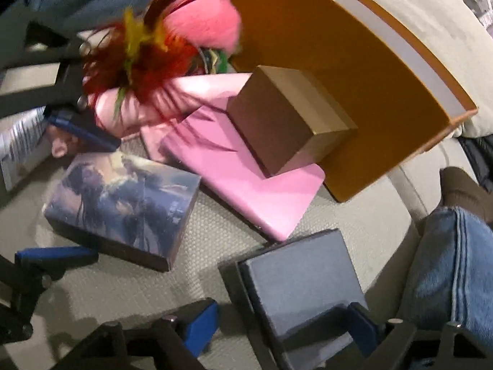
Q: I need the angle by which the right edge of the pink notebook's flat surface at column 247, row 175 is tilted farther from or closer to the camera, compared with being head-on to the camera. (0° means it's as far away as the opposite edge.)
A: farther by 20°
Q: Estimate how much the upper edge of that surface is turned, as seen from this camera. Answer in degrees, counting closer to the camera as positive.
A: -32
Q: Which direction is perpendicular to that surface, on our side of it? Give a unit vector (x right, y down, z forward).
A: [0.30, -0.47, -0.83]
